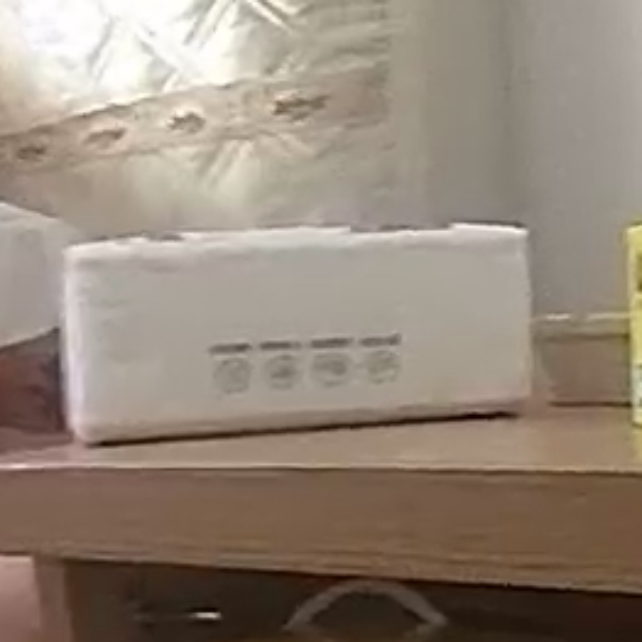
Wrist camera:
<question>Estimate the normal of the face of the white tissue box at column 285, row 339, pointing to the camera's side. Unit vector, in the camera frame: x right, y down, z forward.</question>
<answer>x=0.17, y=-0.04, z=-0.99</answer>
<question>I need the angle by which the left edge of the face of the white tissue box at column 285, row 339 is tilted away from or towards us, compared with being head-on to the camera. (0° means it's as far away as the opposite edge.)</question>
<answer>Towards by 8°.</answer>
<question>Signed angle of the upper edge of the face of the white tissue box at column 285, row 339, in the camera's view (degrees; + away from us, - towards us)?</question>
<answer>2</answer>
